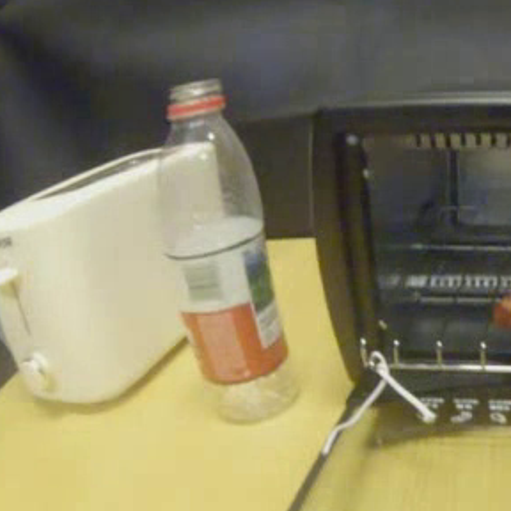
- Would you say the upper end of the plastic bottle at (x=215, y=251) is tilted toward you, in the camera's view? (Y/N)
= Y
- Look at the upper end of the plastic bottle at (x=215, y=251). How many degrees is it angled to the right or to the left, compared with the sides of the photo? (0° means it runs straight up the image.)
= 11° to the left
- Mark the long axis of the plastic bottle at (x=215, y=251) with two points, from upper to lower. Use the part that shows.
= (x=197, y=81) and (x=262, y=419)
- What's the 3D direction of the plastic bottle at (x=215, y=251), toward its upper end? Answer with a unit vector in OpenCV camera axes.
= (-0.19, -0.95, -0.25)
